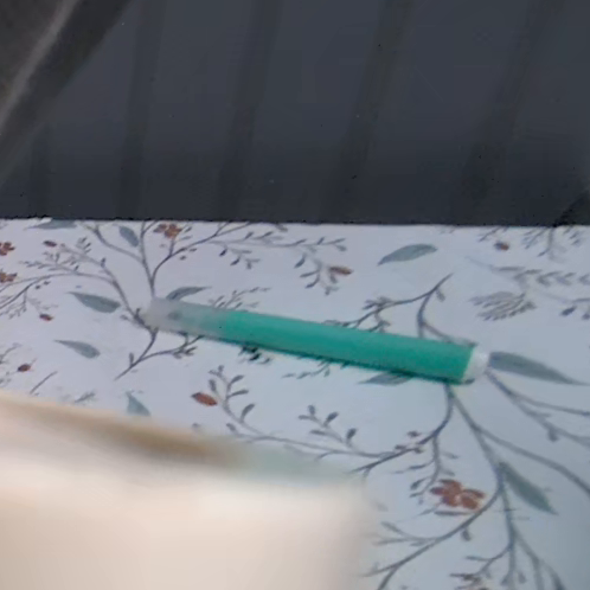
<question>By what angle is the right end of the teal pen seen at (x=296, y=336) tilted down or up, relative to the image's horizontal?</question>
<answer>Down by 10 deg.</answer>
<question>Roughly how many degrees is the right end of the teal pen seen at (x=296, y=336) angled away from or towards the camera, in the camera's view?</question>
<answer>Towards the camera by 11 deg.</answer>
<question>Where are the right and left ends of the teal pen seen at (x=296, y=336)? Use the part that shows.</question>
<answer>(x=484, y=369) and (x=142, y=309)</answer>
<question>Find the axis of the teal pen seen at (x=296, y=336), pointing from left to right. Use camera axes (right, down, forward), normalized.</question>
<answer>[0.96, 0.22, -0.19]</answer>
